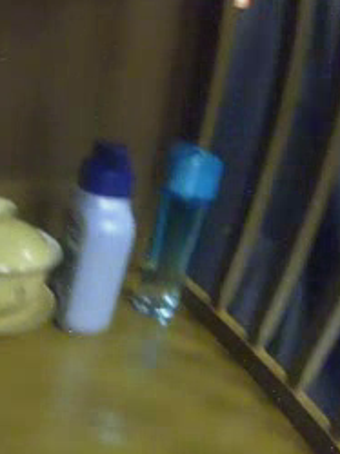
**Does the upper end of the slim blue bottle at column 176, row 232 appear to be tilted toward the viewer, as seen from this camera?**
yes

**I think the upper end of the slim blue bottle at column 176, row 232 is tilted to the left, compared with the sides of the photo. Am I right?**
no

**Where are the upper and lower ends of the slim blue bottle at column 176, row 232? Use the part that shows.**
column 201, row 146 and column 147, row 317

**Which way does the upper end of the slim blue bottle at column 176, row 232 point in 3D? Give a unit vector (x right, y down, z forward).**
(0.27, -0.90, -0.35)

